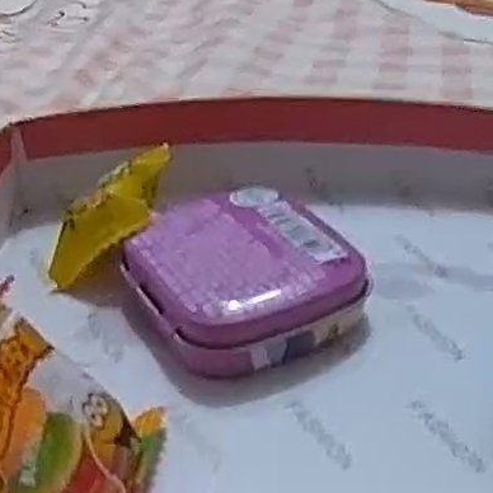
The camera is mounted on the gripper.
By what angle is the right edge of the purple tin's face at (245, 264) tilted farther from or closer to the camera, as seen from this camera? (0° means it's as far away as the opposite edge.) closer to the camera by 6°
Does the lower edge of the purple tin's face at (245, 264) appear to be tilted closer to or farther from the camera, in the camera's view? closer to the camera
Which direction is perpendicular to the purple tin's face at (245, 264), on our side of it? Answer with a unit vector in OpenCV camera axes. [-0.06, -0.83, -0.56]
